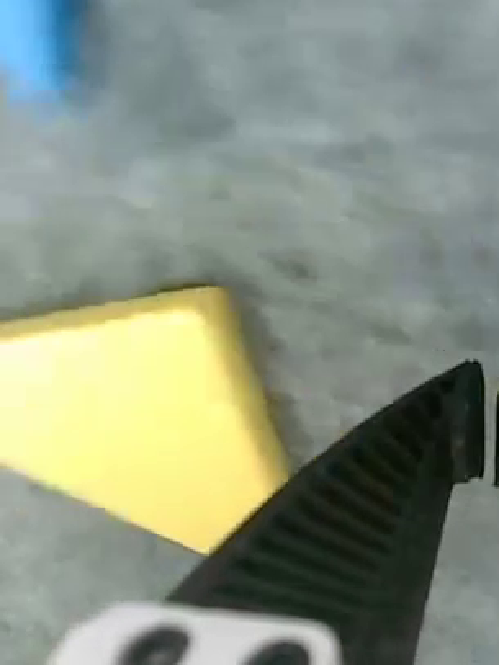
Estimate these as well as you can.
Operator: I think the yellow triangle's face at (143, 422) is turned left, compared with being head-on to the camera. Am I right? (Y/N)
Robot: Y
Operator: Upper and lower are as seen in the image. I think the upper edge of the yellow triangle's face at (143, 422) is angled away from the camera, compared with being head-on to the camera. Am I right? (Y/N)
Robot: N
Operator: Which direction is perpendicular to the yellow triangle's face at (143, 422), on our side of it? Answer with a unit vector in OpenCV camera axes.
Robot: (-0.31, 0.50, -0.81)
